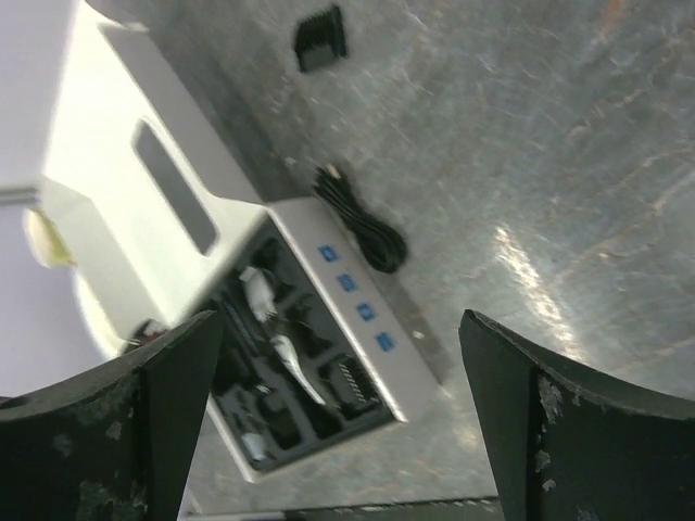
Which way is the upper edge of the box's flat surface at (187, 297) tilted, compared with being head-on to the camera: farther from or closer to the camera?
closer to the camera
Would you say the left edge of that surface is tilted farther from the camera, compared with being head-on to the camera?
yes
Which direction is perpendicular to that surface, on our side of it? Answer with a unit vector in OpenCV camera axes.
[-0.57, 0.28, -0.77]
